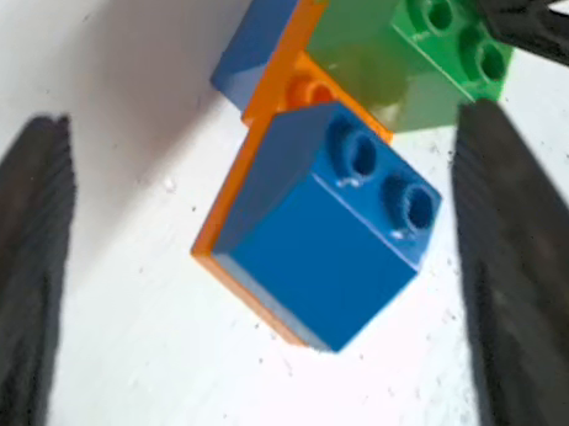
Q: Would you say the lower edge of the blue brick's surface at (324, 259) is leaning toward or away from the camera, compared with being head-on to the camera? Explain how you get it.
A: Normal (right, down, forward): x=-0.12, y=0.66, z=-0.74
Result: Away.
